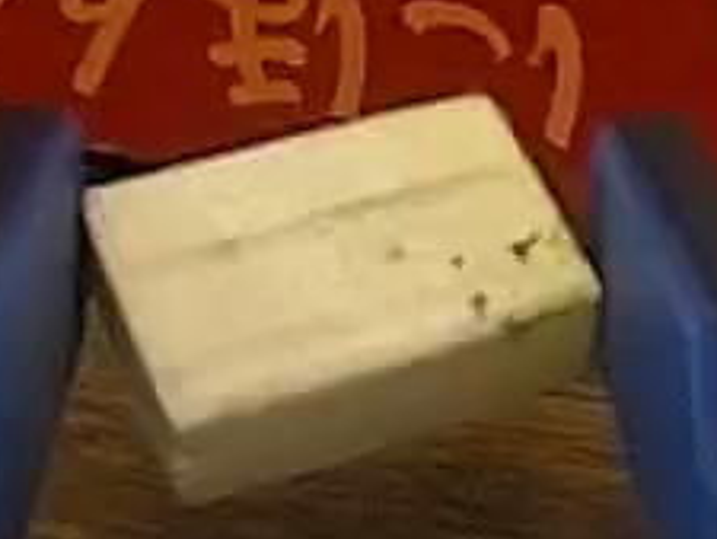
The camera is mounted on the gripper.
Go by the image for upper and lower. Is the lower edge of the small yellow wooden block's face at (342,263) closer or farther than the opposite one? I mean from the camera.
closer
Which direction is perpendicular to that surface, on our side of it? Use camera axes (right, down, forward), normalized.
[-0.04, -0.64, -0.77]
